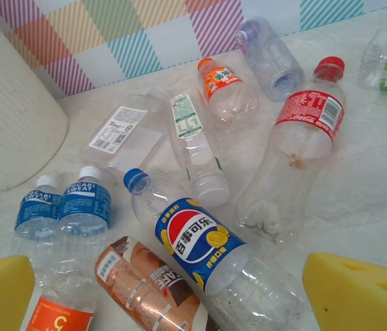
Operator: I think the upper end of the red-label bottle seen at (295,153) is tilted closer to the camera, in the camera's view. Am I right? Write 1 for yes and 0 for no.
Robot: 0
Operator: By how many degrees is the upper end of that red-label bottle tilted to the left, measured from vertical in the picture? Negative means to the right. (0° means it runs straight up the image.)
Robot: -23
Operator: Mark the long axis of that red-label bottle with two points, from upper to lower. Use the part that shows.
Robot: (336,57) and (259,238)
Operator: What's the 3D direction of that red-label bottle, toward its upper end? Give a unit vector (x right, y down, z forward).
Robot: x=0.46, y=-0.81, z=0.36
